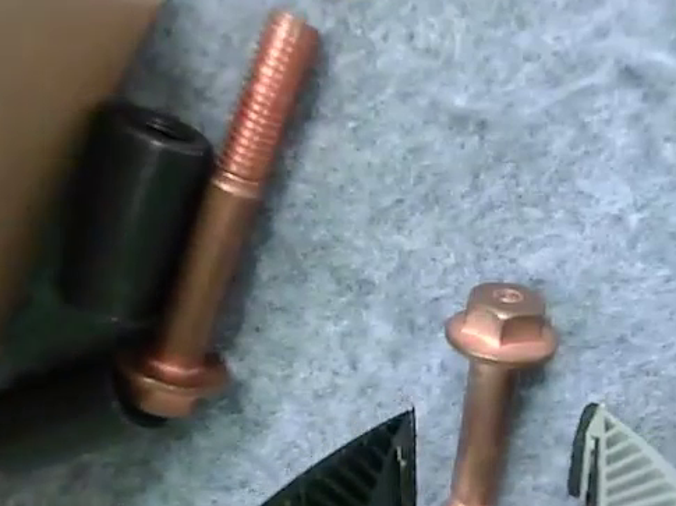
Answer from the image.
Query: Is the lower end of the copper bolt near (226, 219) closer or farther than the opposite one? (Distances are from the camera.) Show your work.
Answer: Ends: lower (157, 415); upper (296, 17)
Axis, upper to lower (right, down, forward): x=-0.38, y=0.86, z=0.33
Result: farther
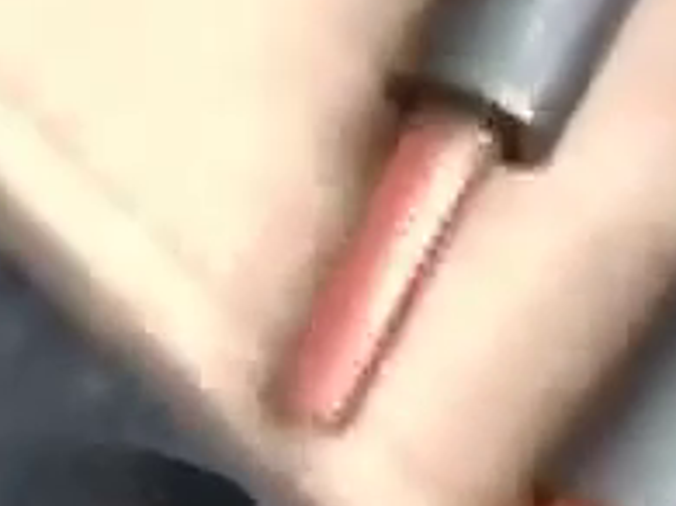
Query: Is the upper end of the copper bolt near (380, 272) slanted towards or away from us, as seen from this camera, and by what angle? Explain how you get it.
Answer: Ends: upper (465, 112); lower (299, 426)
Axis, lower to upper (right, down, forward): x=0.46, y=-0.87, z=0.21
Result: 12° away
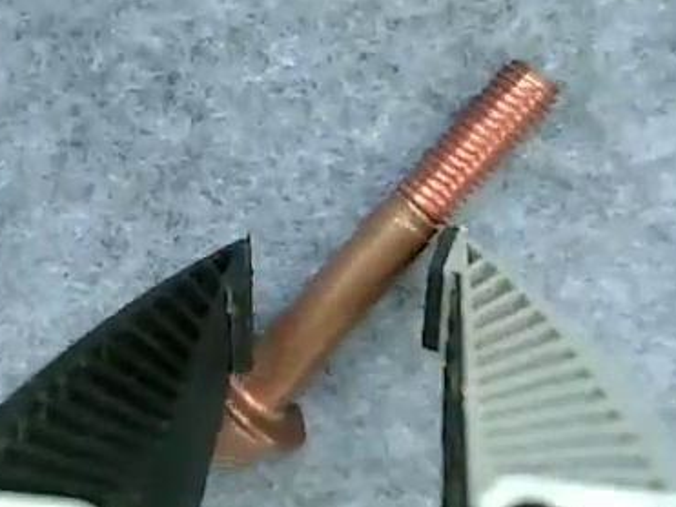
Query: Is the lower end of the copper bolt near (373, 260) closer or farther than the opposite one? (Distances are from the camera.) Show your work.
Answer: Ends: lower (209, 456); upper (533, 70)
Axis, upper to lower (right, down, forward): x=-0.62, y=0.75, z=0.24
Result: farther
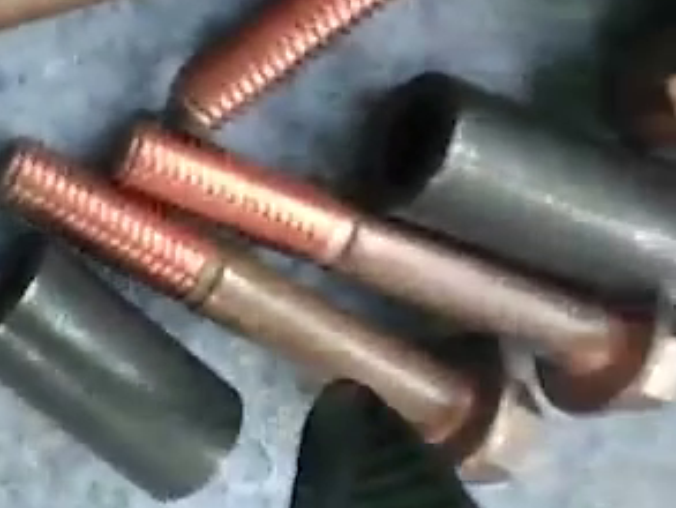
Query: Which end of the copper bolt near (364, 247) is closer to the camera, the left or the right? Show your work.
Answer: Ends: right (648, 366); left (125, 147)
Axis, left to right (right, down, forward): x=0.83, y=0.36, z=0.43
Result: left
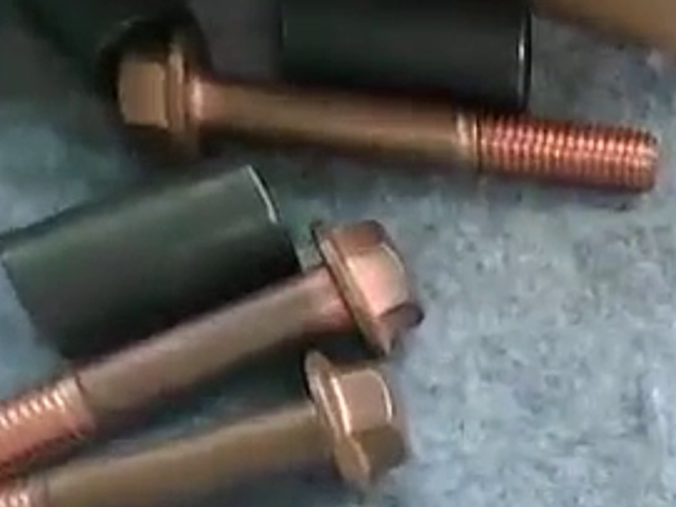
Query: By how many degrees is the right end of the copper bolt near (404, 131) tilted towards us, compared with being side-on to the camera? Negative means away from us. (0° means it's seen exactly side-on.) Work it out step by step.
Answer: Ends: right (657, 168); left (118, 91)
Axis, left to right (right, down, forward): x=1.00, y=0.07, z=-0.06
Result: 1
